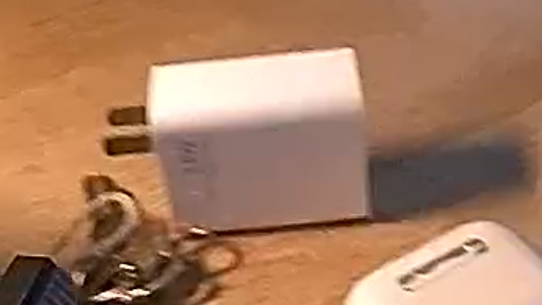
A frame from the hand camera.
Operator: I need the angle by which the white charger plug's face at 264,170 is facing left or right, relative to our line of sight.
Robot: 2° right
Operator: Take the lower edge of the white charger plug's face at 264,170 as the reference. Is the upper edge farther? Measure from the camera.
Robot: No
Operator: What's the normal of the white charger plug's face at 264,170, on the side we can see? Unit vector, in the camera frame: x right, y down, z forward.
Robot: [0.03, 0.63, -0.78]
